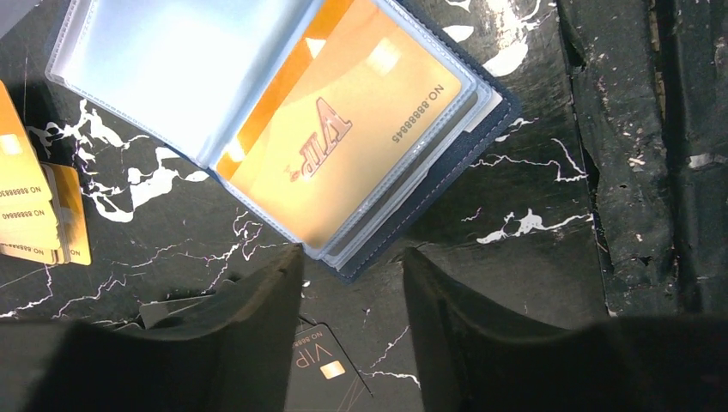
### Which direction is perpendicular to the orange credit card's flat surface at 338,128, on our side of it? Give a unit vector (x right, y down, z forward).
x=-0.12, y=0.33, z=-0.94

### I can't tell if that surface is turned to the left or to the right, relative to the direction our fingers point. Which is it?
left

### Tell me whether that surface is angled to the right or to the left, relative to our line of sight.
left

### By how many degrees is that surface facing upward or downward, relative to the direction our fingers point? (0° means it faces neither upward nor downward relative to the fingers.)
30° up

